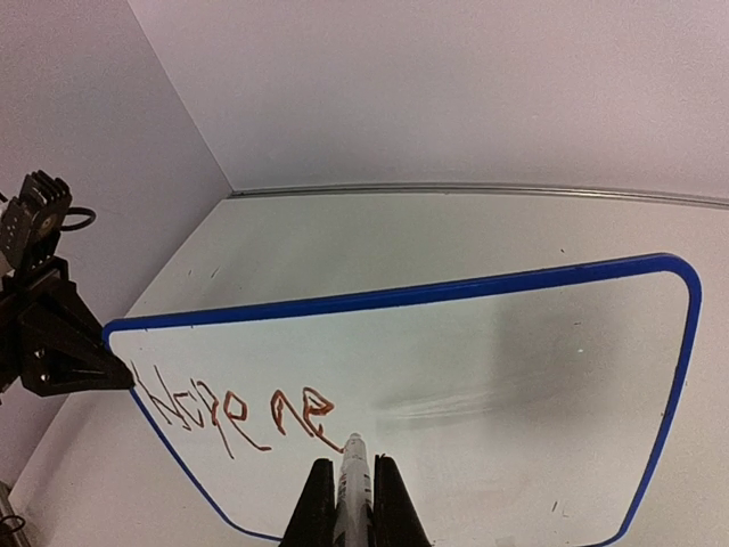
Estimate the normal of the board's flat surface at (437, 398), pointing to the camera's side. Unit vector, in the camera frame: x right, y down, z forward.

x=-0.22, y=0.42, z=-0.88

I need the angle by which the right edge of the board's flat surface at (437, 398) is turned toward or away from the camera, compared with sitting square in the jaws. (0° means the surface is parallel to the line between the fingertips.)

14° toward the camera.

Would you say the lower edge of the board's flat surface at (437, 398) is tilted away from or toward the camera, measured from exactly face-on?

Away from the camera.

